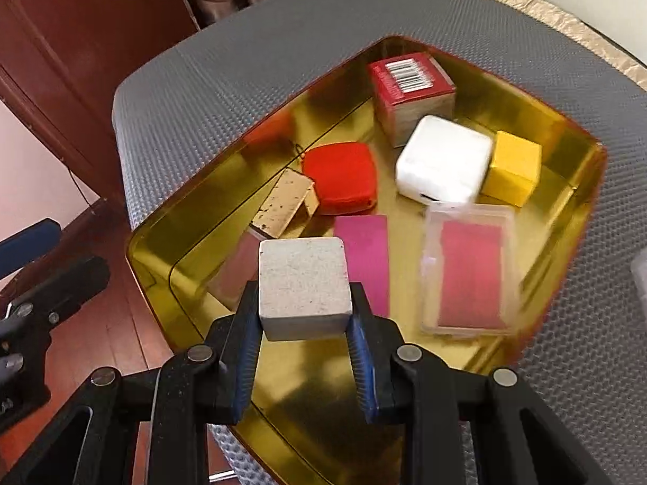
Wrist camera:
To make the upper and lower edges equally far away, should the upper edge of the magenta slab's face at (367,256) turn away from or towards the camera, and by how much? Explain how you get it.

Normal (right, down, forward): x=-0.18, y=-0.43, z=-0.88
Result: turn it 23° towards the camera

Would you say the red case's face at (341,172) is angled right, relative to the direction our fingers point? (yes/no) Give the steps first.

Normal (right, down, forward): x=-0.14, y=-0.38, z=-0.91
Fingers: x=-0.06, y=-0.36, z=0.93
Result: no

